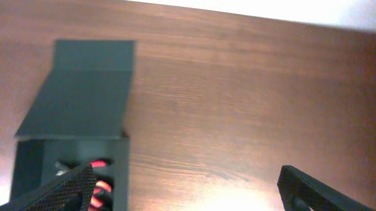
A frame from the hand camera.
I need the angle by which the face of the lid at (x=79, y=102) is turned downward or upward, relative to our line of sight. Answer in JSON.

{"direction": "up", "degrees": 39}

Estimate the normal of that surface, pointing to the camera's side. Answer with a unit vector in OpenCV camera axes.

x=0.05, y=-0.58, z=-0.81

